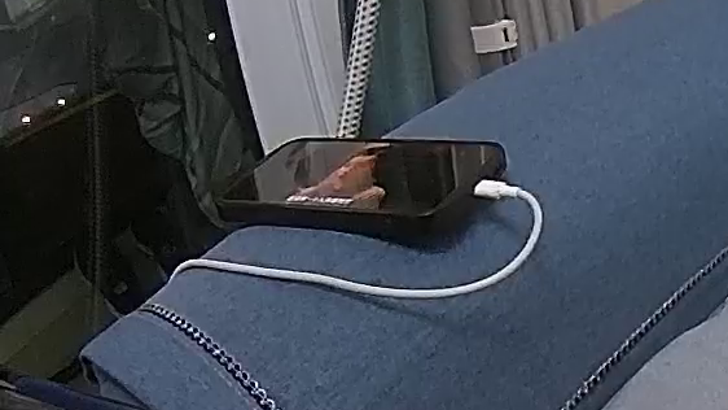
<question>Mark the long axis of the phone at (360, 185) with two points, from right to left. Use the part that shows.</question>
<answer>(504, 182) and (219, 192)</answer>
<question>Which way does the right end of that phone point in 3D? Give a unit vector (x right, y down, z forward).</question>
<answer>(0.85, 0.00, -0.53)</answer>
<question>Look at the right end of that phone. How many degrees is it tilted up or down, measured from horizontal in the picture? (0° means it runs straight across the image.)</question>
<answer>Up by 2 deg.</answer>
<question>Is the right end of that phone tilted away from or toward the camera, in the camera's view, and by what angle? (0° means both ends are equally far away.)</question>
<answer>Toward the camera by 33 deg.</answer>
